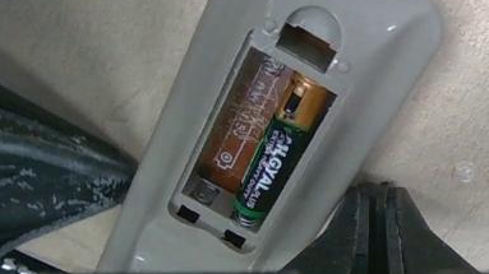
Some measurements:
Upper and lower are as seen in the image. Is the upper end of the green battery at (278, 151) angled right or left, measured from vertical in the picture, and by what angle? 26° right
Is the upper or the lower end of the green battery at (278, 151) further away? Lower
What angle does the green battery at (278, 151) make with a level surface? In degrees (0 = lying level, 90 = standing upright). 1°
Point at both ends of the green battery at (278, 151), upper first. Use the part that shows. (313, 81) and (242, 225)
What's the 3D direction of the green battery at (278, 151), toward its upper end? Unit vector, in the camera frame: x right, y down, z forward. x=0.34, y=-0.77, z=-0.53
